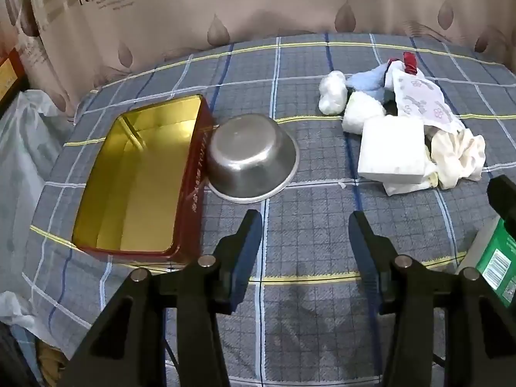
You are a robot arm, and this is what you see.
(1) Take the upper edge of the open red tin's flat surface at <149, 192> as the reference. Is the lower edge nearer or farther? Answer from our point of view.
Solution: Nearer
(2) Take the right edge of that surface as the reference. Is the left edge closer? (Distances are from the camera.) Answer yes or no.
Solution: No
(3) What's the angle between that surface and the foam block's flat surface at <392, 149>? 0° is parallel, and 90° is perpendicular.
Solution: 20 degrees
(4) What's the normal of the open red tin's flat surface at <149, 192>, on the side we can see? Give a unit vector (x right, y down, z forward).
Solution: (-0.18, -0.48, -0.86)
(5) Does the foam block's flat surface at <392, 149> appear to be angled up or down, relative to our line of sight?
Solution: Up
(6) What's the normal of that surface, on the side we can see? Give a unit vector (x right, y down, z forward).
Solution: (-0.48, -0.30, -0.82)
